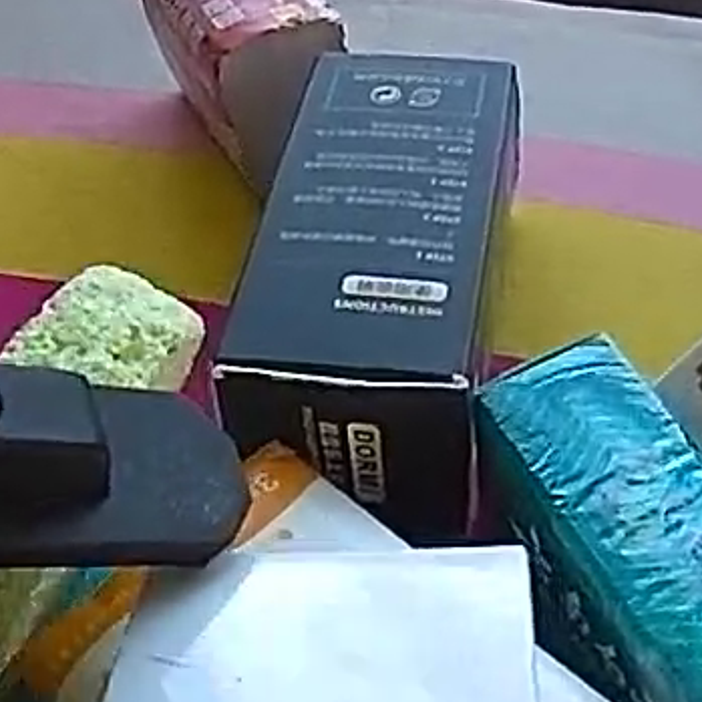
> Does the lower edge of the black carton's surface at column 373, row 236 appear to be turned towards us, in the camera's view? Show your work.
Normal (right, down, forward): [-0.09, -0.67, -0.74]
Result: yes
